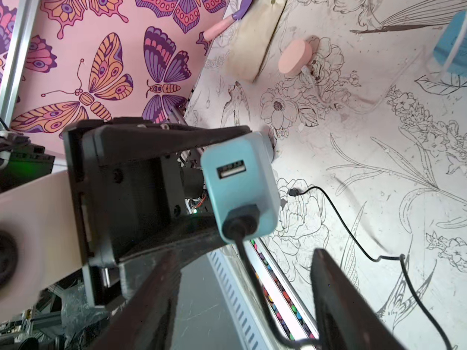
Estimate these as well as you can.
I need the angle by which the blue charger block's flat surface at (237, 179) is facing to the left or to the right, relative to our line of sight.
To the left by 10 degrees
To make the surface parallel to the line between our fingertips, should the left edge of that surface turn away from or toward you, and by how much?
Turn it toward me by 8 degrees
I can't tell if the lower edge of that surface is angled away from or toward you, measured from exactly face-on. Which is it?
Away from me
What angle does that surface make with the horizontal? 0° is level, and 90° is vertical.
43 degrees
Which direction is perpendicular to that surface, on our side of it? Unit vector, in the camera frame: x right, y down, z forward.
(-0.18, 0.16, -0.97)
